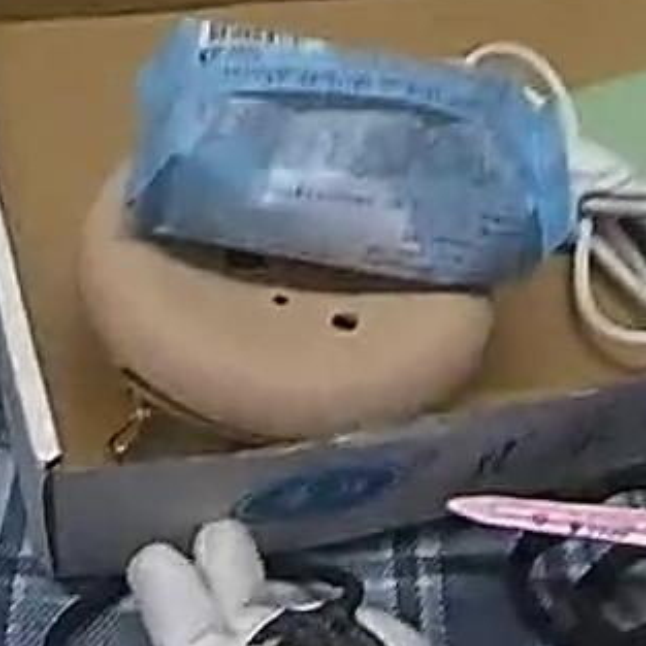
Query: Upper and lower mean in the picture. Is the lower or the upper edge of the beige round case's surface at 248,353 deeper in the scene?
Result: The upper edge.
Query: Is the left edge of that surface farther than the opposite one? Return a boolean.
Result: False
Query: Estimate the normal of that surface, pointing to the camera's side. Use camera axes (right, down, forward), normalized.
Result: (0.22, -0.58, -0.79)
